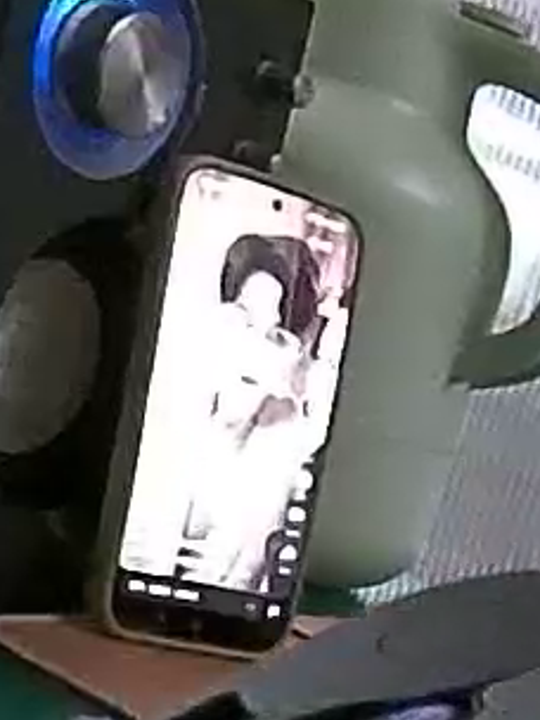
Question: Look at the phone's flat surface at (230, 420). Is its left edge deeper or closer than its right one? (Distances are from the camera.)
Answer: Closer

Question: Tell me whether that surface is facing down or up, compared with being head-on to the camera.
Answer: Down

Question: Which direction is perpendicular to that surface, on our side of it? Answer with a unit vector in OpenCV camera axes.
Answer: (0.63, 0.13, -0.76)

